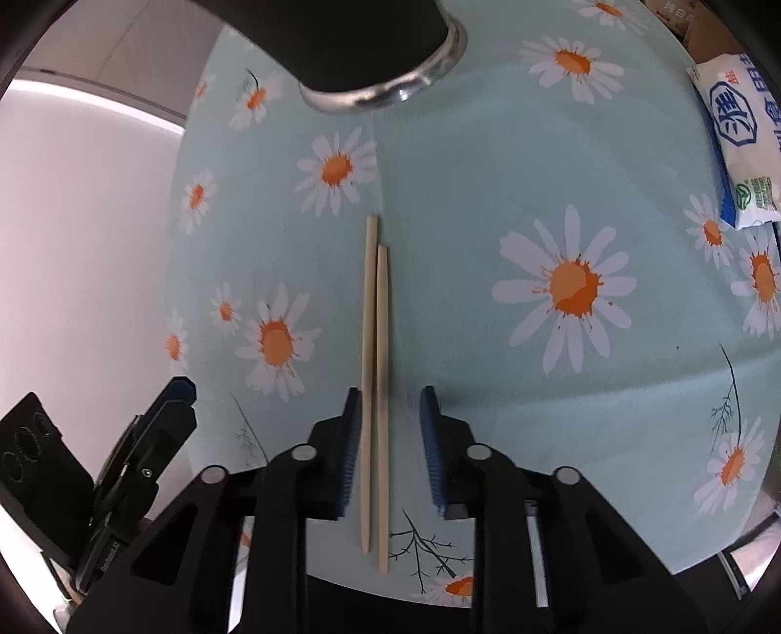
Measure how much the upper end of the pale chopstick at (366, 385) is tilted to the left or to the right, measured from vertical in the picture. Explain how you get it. Ends: upper (372, 215); lower (365, 553)
Result: 1° right
